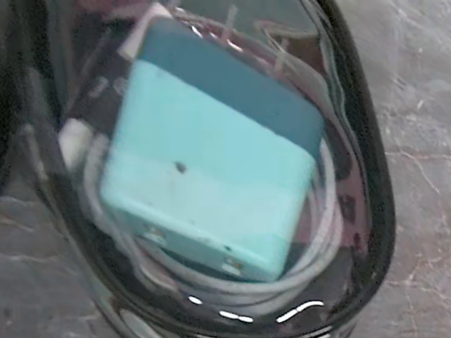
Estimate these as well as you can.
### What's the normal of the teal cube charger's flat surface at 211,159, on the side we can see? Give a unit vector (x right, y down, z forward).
[0.07, -0.37, -0.93]

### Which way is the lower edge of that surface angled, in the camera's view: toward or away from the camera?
Toward

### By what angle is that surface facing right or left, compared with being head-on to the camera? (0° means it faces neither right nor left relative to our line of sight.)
Right by 3 degrees

